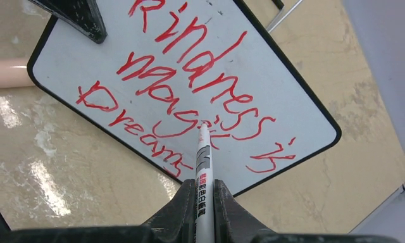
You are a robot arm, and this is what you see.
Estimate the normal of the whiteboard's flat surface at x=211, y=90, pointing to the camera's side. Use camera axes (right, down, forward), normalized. (-0.14, 0.57, -0.81)
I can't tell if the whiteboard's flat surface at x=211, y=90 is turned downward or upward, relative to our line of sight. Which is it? Downward
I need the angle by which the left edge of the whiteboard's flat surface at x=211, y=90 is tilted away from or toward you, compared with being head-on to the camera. 7° away from me
